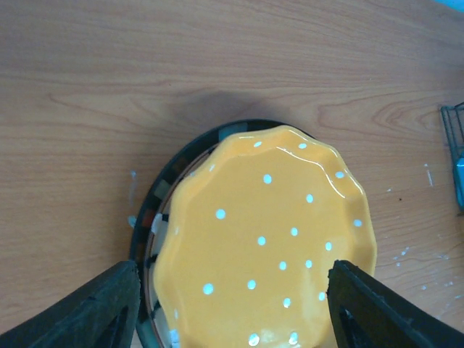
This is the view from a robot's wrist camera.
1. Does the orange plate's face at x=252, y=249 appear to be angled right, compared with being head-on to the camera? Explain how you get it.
Normal (right, down, forward): [0.49, -0.08, -0.87]
Result: yep
